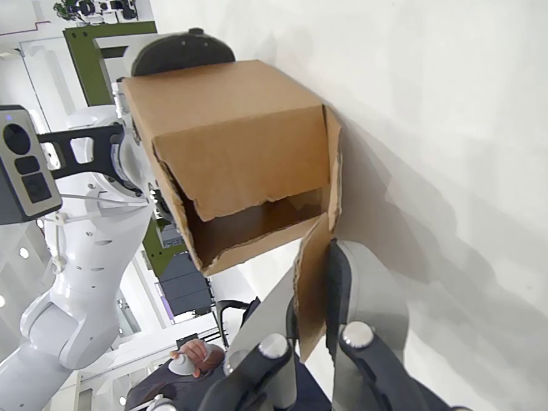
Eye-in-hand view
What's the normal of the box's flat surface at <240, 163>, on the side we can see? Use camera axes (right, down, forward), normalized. x=0.33, y=0.31, z=-0.89
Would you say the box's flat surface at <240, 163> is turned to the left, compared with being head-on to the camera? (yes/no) no
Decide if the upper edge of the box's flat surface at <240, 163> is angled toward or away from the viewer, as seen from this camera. toward the viewer
